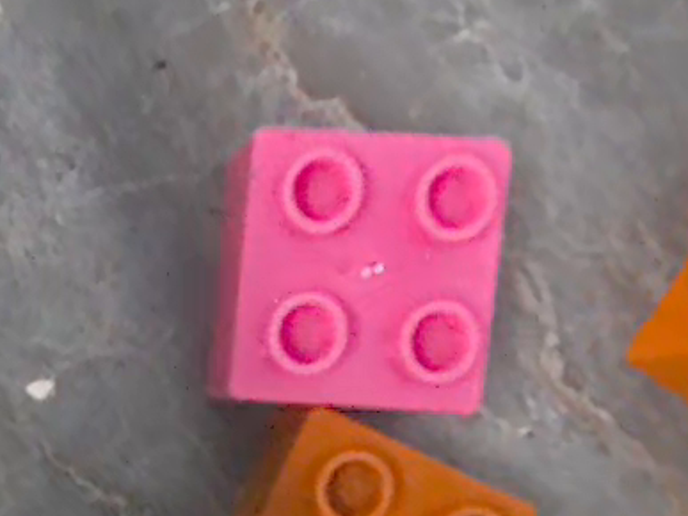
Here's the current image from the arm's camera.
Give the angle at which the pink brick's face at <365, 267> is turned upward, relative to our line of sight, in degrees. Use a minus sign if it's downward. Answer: 6
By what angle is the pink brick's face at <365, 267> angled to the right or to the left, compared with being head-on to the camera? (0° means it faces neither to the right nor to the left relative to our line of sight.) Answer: 16 degrees to the right
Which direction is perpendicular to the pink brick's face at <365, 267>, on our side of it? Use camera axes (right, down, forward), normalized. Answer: [0.26, -0.11, -0.96]
